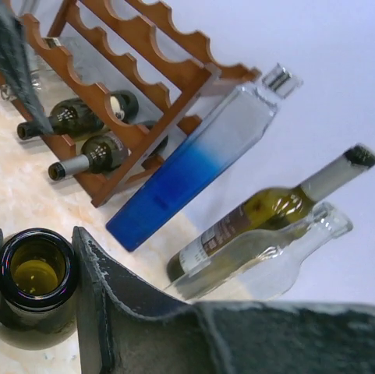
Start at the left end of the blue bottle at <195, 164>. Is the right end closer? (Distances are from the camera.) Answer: yes
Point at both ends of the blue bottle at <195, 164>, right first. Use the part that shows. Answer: <289, 71> and <118, 240>
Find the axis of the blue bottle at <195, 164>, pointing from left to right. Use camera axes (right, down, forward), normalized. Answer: [0.63, -0.64, -0.43]
